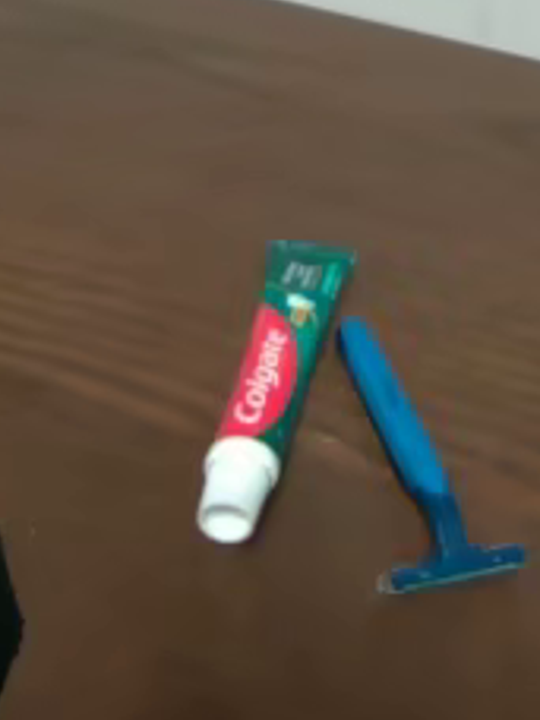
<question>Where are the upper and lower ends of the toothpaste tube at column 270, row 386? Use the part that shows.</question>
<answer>column 317, row 240 and column 220, row 541</answer>
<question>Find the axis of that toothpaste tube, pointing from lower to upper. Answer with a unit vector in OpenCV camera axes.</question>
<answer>(0.20, -0.62, 0.76)</answer>
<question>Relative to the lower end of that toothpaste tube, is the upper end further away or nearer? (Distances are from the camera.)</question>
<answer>Further away.</answer>
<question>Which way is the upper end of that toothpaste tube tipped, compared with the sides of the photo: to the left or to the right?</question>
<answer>Right.</answer>
